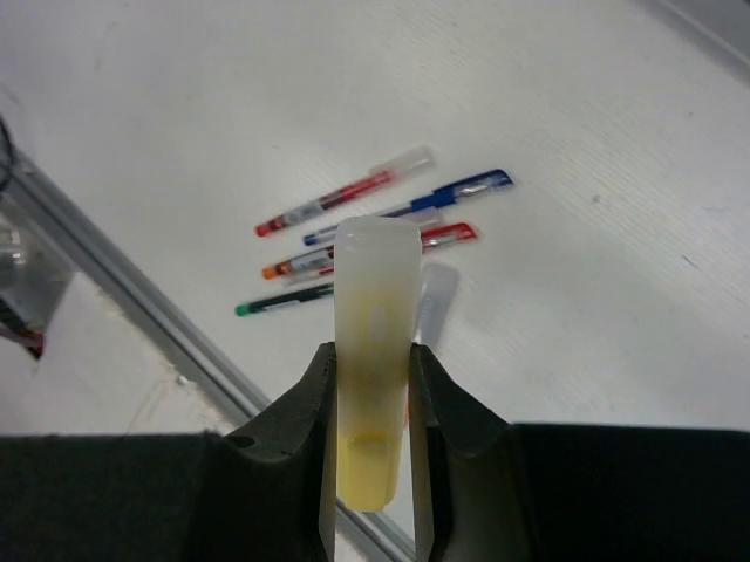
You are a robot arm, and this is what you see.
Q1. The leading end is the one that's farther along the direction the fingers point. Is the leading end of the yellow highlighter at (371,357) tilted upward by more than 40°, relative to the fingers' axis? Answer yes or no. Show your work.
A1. Ends: upper (375,215); lower (368,511)
Axis, lower to upper (right, down, forward): (0.02, -0.94, -0.34)
Fingers: (0.00, -0.74, 0.67)
Result: yes

